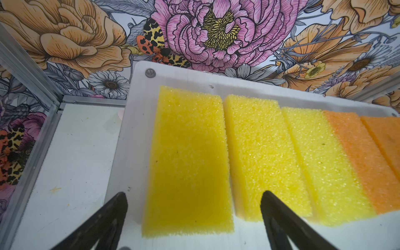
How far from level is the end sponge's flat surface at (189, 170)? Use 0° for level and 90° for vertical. 1°
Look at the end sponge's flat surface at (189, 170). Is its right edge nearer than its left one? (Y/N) N
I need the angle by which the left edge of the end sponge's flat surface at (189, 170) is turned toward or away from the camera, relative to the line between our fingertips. toward by 13°
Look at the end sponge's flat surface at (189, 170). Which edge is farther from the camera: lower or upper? upper
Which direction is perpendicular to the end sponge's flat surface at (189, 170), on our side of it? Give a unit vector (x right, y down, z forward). x=0.27, y=-0.42, z=-0.87
